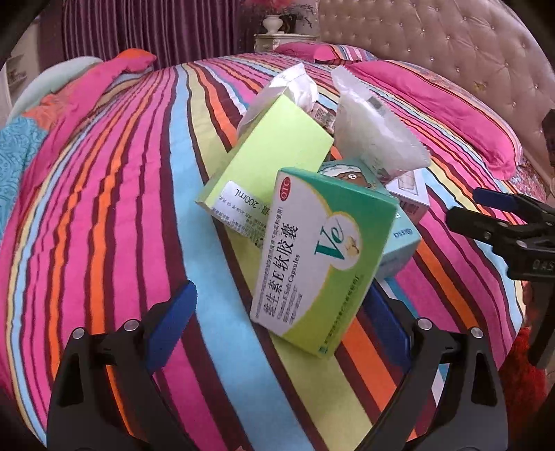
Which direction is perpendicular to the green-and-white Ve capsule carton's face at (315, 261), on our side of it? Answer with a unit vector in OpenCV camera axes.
[-0.44, 0.16, -0.88]
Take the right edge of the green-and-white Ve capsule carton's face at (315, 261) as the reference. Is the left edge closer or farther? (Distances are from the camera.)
farther
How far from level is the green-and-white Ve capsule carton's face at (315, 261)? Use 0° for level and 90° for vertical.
55°
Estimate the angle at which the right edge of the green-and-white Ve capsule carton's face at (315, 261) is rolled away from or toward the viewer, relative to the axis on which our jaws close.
toward the viewer by 27°
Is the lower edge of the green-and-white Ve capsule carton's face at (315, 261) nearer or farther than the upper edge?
farther
